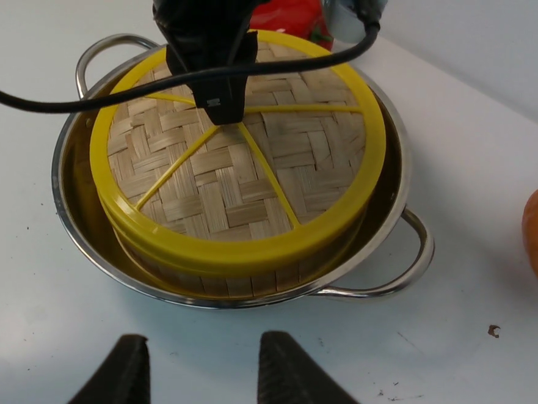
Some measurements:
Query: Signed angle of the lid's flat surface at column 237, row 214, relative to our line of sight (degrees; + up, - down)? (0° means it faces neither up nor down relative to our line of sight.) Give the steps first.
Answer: Normal (right, down, forward): x=0.03, y=-0.50, z=-0.86
Result: 29
